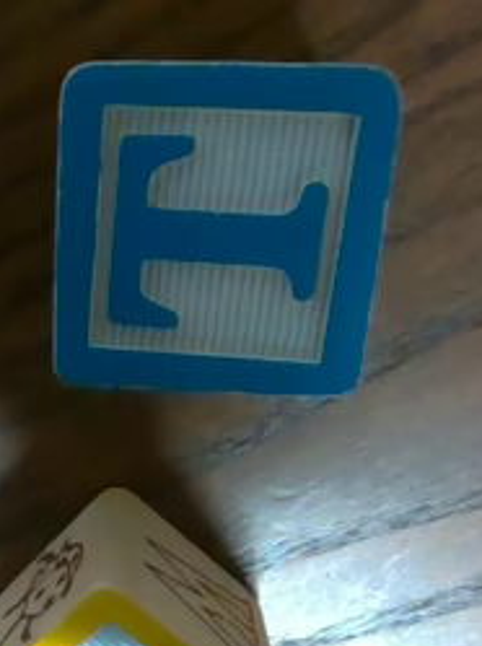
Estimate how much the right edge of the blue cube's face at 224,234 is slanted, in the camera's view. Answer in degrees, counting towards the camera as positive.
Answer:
-4
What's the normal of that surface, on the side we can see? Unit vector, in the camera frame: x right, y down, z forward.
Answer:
(0.09, 0.18, -0.98)
